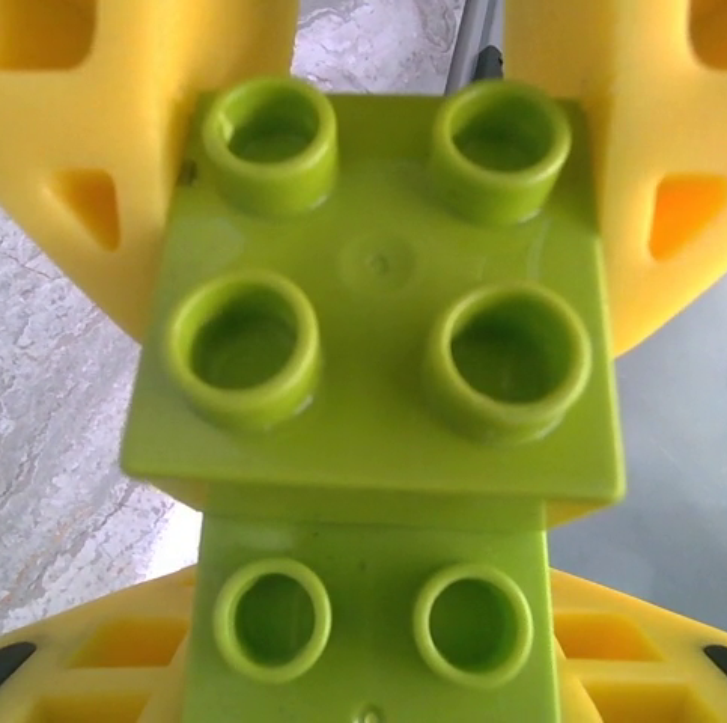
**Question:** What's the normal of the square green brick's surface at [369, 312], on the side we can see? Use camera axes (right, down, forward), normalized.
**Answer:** [-0.01, -0.30, -0.96]

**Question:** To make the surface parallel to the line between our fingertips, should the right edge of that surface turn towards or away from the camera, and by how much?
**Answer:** 0 degrees.

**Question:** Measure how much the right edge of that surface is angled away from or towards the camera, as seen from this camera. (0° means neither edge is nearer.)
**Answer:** 0 degrees.

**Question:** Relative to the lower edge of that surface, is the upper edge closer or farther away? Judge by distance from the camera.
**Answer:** Farther away.

